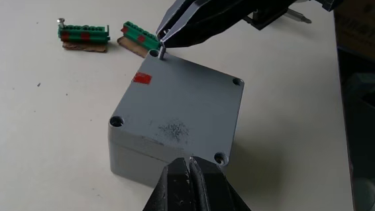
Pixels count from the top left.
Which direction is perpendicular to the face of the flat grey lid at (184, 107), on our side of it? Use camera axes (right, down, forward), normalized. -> [0.21, -0.63, -0.75]
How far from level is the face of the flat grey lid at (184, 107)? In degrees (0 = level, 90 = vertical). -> 2 degrees
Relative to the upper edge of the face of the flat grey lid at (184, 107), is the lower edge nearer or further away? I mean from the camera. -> Nearer
